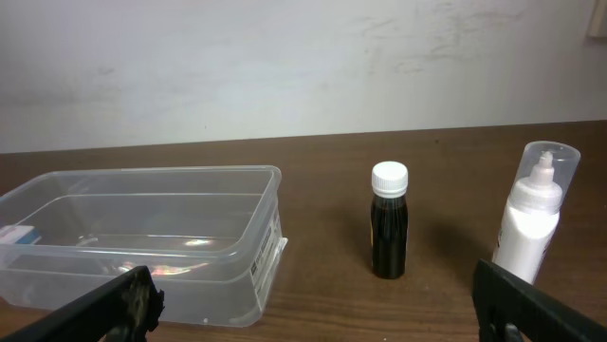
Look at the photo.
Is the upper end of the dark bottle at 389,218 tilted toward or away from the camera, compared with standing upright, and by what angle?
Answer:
5° away.
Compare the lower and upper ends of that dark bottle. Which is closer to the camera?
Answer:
Upper.
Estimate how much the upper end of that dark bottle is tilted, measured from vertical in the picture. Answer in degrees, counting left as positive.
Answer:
0
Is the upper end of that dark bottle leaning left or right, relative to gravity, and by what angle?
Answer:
1° left.
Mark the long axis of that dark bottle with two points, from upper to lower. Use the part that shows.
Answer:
389,161 and 390,278
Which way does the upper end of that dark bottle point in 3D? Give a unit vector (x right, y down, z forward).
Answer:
x=-0.12, y=-0.91, z=-0.40
